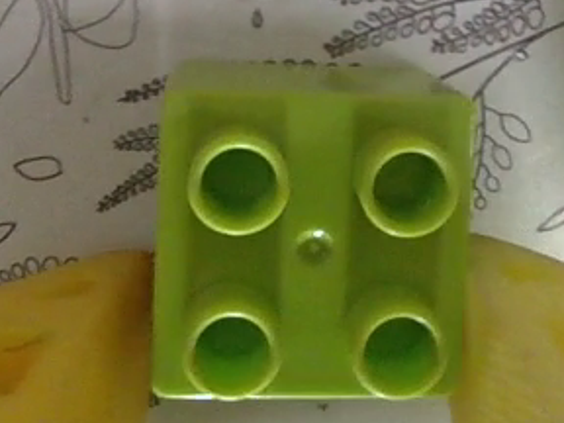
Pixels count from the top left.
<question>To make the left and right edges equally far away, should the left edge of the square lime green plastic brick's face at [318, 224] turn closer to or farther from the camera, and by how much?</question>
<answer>turn it 6 degrees farther from the camera</answer>
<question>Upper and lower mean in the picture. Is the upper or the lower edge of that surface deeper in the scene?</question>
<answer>lower</answer>
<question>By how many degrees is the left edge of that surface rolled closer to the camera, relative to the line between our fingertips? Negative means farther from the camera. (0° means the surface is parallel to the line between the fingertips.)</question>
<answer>3</answer>
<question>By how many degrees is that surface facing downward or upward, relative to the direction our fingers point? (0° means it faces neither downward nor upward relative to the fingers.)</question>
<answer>23 degrees up</answer>
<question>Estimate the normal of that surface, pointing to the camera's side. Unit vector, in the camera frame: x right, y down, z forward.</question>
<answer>x=0.05, y=0.32, z=-0.94</answer>
